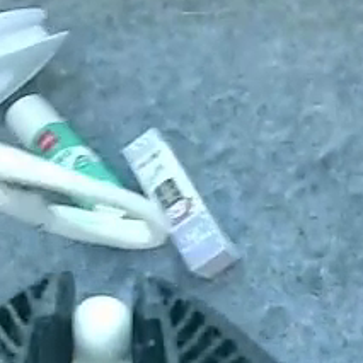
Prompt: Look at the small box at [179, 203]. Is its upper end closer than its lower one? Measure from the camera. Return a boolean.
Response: False

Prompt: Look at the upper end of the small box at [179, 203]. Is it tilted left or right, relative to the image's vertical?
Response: Left

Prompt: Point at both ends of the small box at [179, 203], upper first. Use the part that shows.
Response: [139, 135] and [219, 272]

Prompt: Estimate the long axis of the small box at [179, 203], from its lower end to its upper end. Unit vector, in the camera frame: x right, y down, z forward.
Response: [-0.44, -0.75, 0.49]

